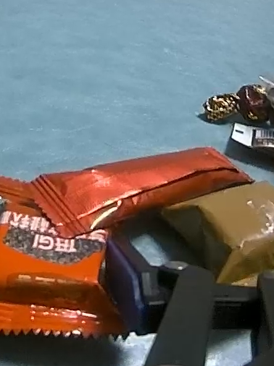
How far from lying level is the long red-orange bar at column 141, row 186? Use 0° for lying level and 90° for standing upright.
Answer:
5°
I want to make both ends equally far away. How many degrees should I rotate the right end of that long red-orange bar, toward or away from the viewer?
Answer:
turn it toward the viewer by 41°
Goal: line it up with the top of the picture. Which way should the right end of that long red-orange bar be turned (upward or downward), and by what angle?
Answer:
turn it down by 15°
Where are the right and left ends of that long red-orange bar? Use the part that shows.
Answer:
column 246, row 156 and column 33, row 212
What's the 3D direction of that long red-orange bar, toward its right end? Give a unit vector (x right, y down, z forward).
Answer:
x=0.76, y=-0.19, z=0.62
